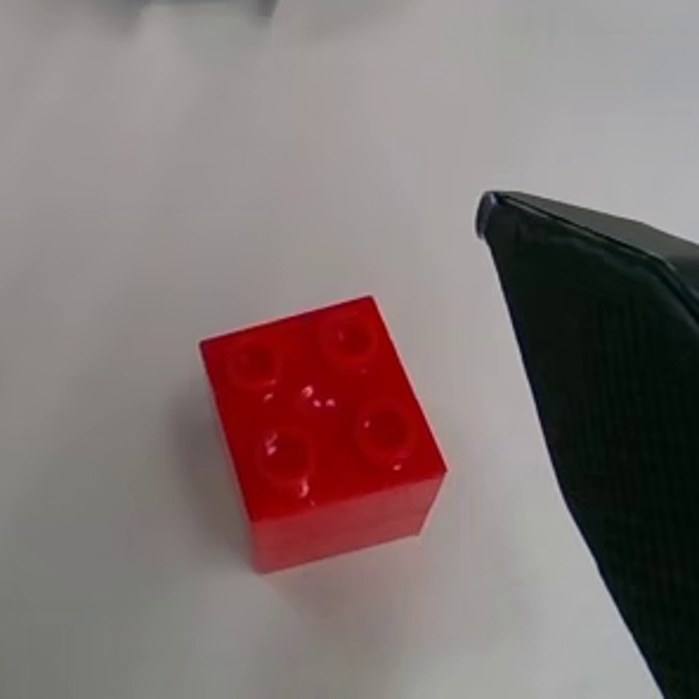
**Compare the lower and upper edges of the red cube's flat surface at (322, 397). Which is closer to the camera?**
Lower

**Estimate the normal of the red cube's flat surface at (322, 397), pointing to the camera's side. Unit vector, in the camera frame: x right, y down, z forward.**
[0.03, -0.38, -0.92]

